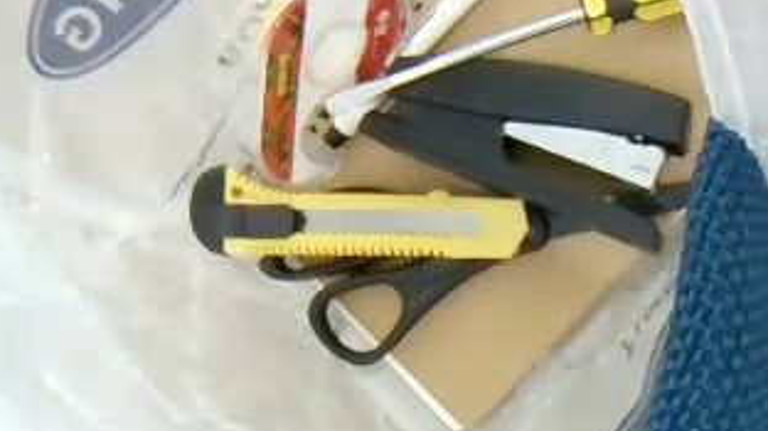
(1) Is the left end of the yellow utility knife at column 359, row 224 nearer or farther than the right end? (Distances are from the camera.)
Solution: Farther
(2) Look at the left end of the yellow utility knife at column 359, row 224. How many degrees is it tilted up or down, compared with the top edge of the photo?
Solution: Up by 2 deg
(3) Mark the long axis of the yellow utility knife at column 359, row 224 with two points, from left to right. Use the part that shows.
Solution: column 189, row 220 and column 530, row 232
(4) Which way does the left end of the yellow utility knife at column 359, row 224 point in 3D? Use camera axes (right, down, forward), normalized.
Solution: x=-0.95, y=-0.05, z=0.29
